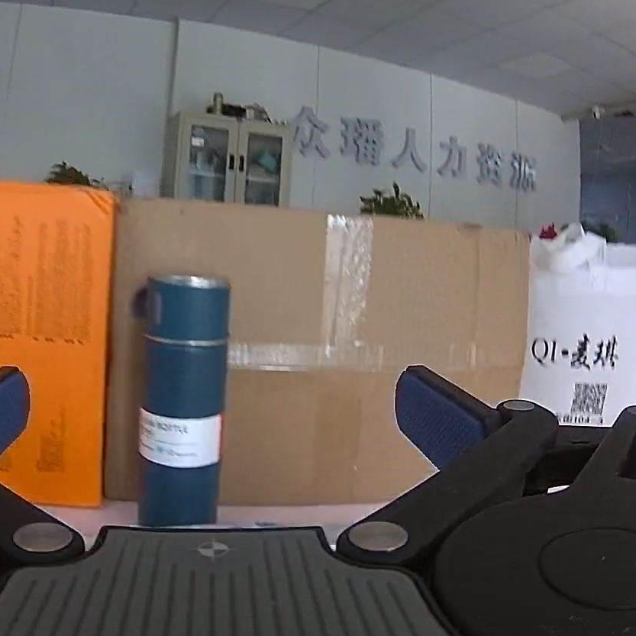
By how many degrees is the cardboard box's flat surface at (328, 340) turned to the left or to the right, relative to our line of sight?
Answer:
17° right.
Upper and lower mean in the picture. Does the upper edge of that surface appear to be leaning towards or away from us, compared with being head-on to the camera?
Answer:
Towards.
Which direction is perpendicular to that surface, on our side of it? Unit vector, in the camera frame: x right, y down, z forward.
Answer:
[0.28, 0.12, -0.95]
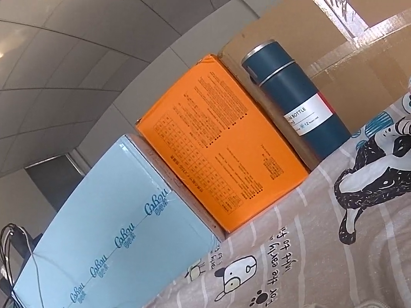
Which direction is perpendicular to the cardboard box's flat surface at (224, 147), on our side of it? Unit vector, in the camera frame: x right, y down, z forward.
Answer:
[-0.33, 0.21, -0.92]
